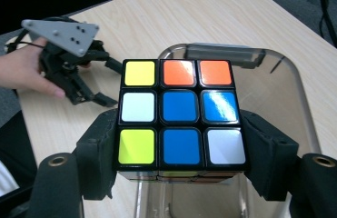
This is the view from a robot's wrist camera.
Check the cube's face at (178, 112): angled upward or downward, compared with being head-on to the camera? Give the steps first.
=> Normal (right, down, forward): x=0.05, y=-0.41, z=-0.91
Result: up
